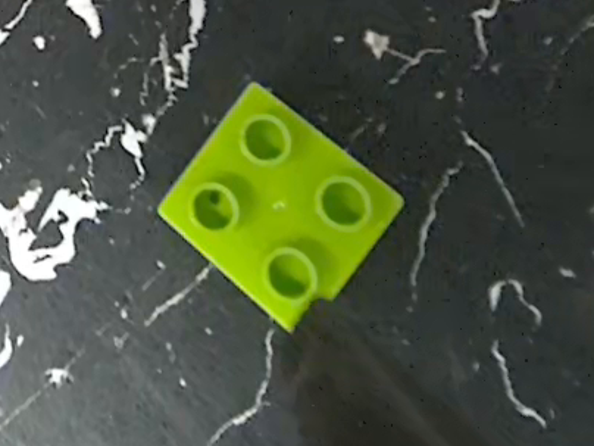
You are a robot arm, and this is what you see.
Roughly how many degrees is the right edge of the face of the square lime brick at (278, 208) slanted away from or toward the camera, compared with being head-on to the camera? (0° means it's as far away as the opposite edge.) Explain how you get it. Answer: Normal (right, down, forward): x=0.02, y=0.03, z=-1.00
Result: Away by 1°
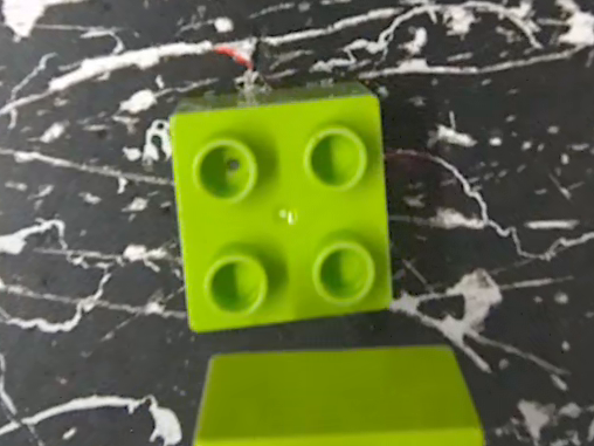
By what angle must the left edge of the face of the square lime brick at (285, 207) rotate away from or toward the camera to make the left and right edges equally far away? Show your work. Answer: Normal (right, down, forward): x=0.05, y=0.26, z=-0.96
Result: Turn it away from the camera by 2°
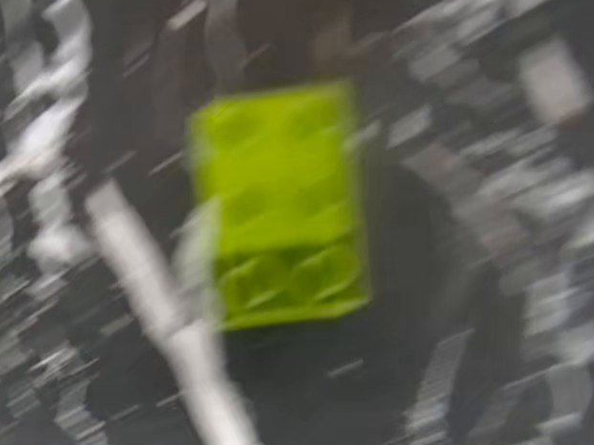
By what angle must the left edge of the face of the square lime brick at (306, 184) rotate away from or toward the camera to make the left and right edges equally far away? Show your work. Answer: Normal (right, down, forward): x=0.09, y=-0.22, z=-0.97
Result: Turn it away from the camera by 6°
